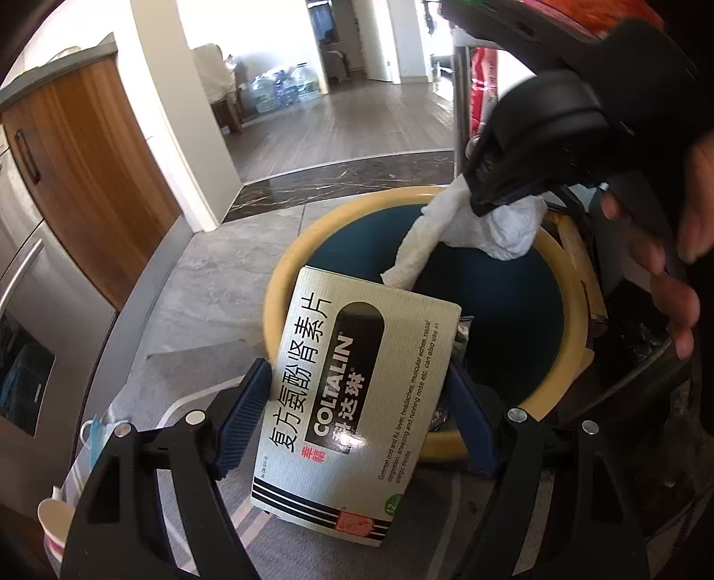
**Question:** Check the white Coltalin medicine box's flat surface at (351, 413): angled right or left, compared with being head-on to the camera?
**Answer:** Left

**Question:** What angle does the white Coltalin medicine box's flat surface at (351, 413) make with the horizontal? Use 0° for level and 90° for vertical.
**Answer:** 25°

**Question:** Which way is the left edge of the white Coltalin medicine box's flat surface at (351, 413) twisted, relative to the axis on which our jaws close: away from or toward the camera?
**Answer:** Away

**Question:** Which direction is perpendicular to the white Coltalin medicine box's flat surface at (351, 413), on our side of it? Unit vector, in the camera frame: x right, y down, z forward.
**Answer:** (-0.12, -0.27, -0.96)

